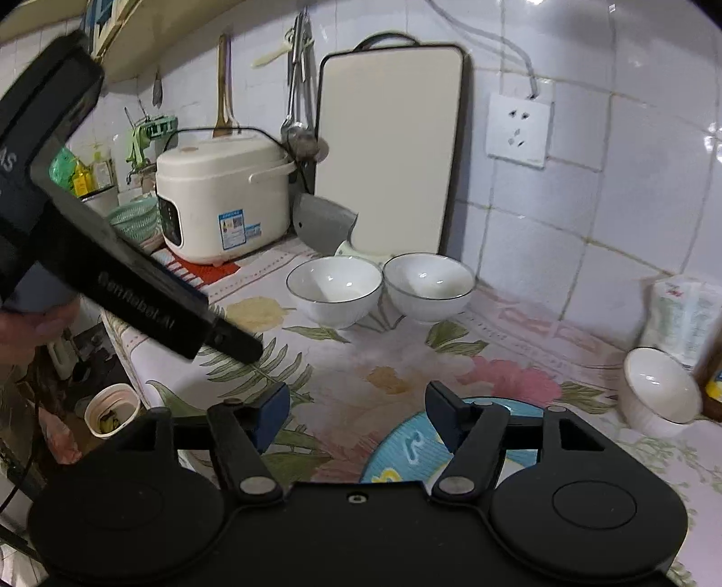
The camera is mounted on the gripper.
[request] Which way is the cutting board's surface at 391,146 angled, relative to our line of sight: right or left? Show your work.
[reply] Normal (right, down, forward): (-0.64, 0.28, -0.71)
Result: Left.
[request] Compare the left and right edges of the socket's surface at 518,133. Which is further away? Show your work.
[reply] Normal (right, down, forward): (-0.63, 0.41, -0.67)
Result: Left.
